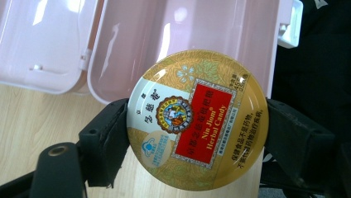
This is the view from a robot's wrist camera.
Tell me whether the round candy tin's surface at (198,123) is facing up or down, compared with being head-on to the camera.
Down
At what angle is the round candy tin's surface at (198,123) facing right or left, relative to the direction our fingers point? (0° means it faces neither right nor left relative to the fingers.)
Left by 2 degrees
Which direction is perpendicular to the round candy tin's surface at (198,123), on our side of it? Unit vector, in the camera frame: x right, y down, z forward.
x=-0.03, y=0.08, z=-1.00
